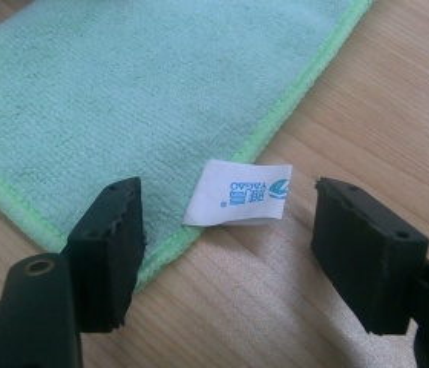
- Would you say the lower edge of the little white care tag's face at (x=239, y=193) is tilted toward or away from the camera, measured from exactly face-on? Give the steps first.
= Normal (right, down, forward): x=-0.10, y=-0.35, z=-0.93
Result: toward
